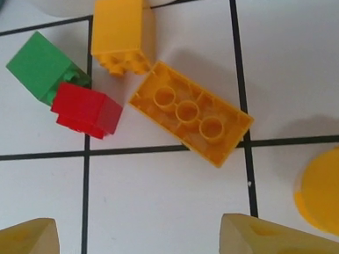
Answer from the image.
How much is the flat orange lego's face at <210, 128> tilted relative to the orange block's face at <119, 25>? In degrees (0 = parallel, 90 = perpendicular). 4°
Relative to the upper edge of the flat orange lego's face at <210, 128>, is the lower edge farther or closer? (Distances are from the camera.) closer
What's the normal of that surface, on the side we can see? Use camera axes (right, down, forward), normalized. (-0.20, -0.28, -0.94)
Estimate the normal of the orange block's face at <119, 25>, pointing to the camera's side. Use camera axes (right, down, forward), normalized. (-0.20, -0.20, -0.96)
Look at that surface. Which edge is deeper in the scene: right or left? left
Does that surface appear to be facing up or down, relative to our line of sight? up
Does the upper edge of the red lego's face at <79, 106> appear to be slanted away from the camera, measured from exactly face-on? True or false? true
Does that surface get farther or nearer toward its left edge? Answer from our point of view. farther
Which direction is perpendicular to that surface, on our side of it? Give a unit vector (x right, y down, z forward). (-0.20, -0.19, -0.96)
